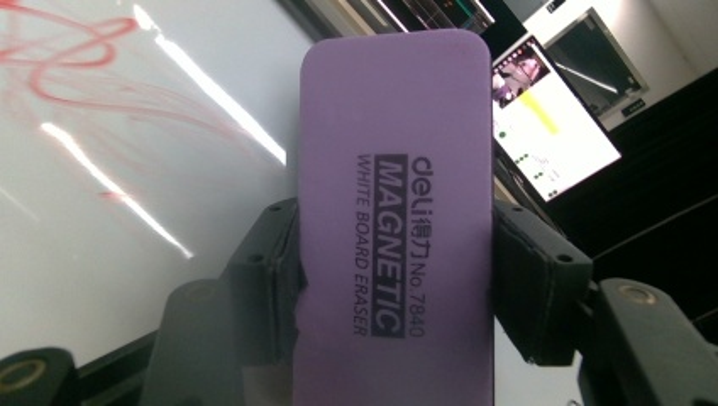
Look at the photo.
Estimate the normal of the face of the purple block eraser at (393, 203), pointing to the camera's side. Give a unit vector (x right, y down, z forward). x=-0.13, y=0.03, z=-0.99
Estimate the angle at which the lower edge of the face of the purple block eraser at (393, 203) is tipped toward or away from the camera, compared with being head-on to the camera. 2° away from the camera
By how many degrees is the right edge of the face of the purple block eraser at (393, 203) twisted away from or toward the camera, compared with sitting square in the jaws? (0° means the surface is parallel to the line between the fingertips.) 8° toward the camera
